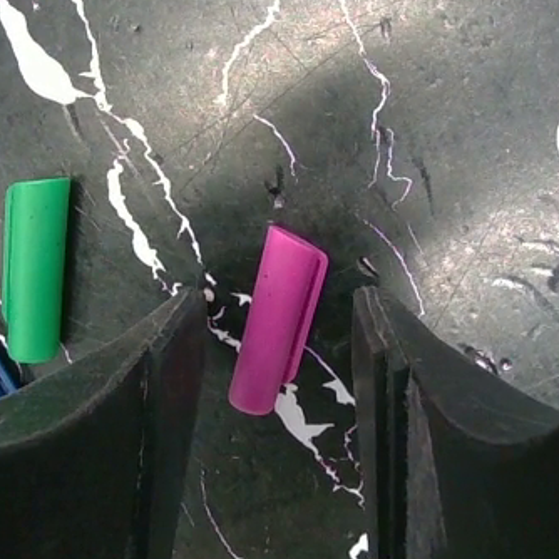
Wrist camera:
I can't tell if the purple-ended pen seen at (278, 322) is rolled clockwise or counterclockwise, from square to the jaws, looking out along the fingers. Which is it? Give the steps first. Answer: Ends: upper (304, 234); lower (251, 414)
Axis, lower to upper (right, down, forward): (0.27, -0.93, -0.26)
Fingers: (0.01, -0.82, 0.57)
Result: CW
